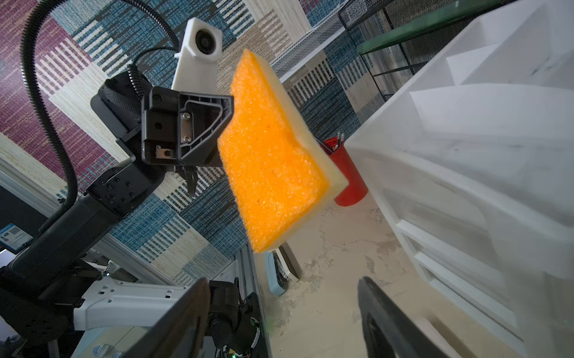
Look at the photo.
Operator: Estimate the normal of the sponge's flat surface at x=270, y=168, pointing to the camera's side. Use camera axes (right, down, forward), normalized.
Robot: x=-0.66, y=-0.11, z=-0.75
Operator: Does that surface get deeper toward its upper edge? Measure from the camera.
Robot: yes
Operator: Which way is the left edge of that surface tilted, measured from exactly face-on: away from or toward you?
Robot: away from me
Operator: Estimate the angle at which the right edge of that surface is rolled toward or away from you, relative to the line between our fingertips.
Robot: toward me by 42°
